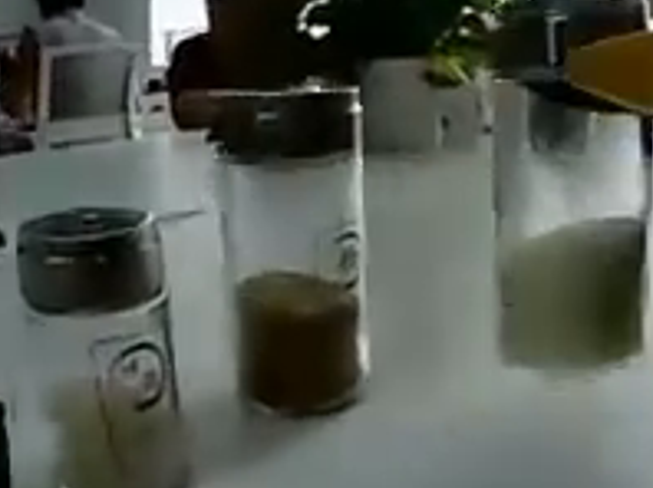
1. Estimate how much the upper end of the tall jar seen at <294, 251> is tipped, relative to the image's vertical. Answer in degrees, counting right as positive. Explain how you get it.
Ends: upper <282, 88>; lower <309, 414>
Result: -5
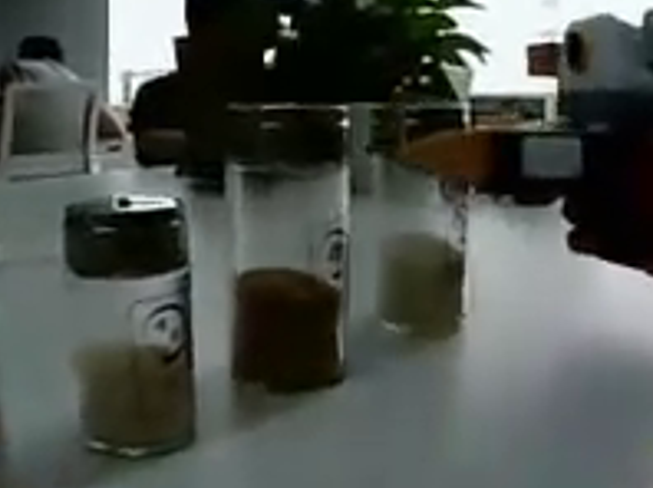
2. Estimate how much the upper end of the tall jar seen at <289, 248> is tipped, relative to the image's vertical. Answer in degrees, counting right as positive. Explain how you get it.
Ends: upper <292, 105>; lower <285, 391>
Result: 1
